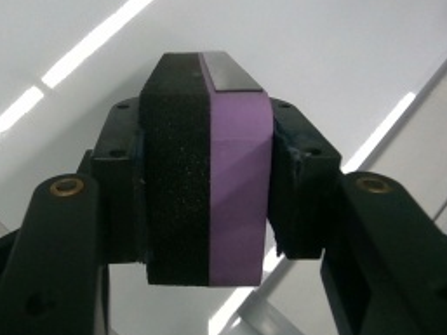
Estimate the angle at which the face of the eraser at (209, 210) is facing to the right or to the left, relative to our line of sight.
7° to the right

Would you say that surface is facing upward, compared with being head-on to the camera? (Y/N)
N

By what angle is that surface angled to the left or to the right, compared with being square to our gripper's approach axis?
2° to the right

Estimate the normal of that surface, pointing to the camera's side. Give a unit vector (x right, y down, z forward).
[0.15, 0.28, -0.95]

